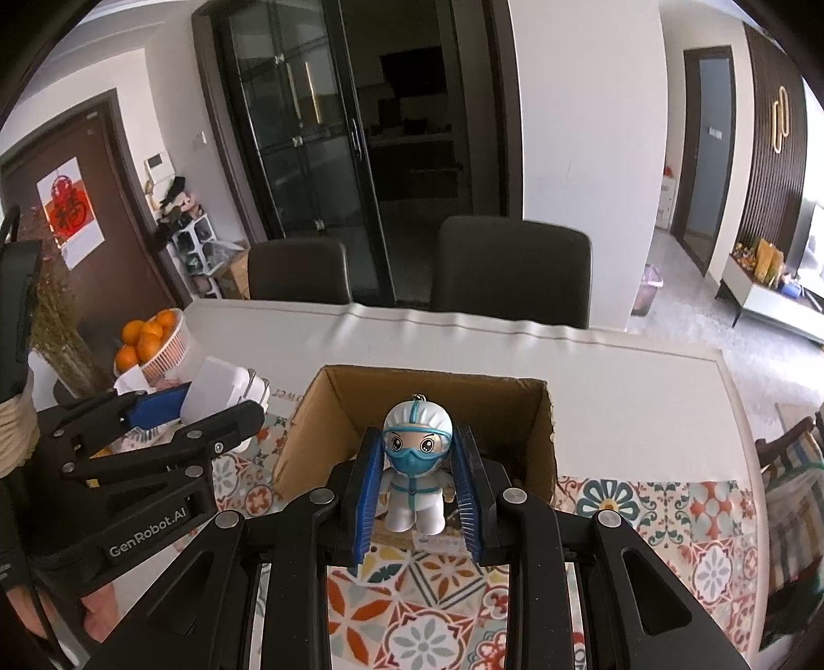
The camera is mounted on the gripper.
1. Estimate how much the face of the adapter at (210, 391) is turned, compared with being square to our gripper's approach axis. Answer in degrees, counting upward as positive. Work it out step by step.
Normal (right, down, forward): x=-0.21, y=-0.49, z=-0.85
Fingers: x=0.01, y=-0.20, z=0.98
Result: 41
